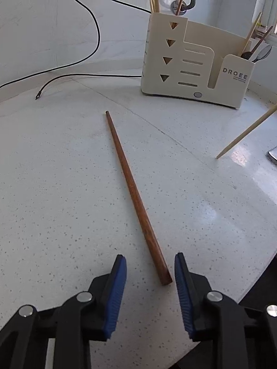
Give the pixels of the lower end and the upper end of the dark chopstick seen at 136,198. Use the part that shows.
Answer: 167,284 and 106,111
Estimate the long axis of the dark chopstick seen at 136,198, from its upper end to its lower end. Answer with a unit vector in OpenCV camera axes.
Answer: (0.27, 0.70, -0.66)
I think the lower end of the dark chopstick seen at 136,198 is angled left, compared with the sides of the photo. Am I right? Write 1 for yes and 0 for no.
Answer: 0
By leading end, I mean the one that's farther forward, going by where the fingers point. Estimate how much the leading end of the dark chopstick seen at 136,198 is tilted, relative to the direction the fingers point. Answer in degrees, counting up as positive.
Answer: 41
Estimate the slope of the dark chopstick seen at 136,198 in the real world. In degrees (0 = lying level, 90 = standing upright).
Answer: 0 degrees
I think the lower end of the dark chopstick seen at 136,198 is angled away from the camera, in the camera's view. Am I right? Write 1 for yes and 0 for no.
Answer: 0
